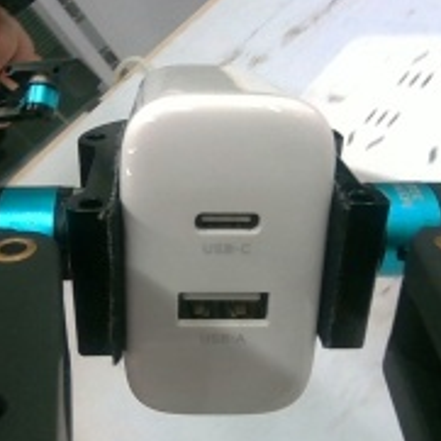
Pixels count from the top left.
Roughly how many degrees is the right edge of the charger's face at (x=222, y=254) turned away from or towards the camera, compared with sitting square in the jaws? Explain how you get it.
Normal (right, down, forward): x=0.09, y=0.34, z=-0.94
Line between the fingertips: x=0.99, y=0.00, z=0.11
Result: 1° towards.
